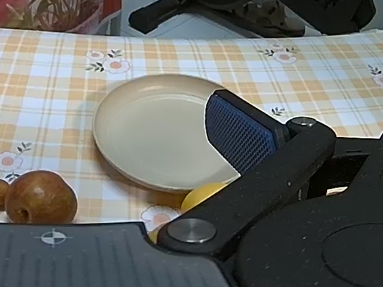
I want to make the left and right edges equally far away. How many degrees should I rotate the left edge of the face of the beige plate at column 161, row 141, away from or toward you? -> Turn it away from me by 13°
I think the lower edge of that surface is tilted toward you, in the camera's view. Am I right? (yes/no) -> Yes
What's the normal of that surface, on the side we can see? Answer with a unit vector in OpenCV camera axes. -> (0.20, -0.68, -0.71)
